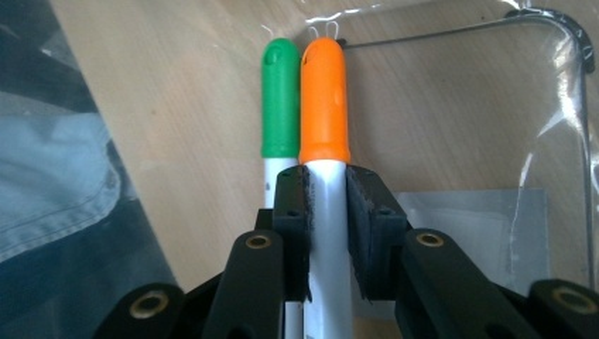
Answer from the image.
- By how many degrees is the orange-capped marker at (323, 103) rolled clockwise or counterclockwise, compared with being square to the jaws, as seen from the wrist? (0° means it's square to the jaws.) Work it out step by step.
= Ends: upper (320, 38); lower (326, 162)
Axis, lower to upper (right, down, forward): [-0.04, -0.99, 0.13]
Fingers: [-0.01, -0.31, 0.95]
Result: 3 degrees counterclockwise.
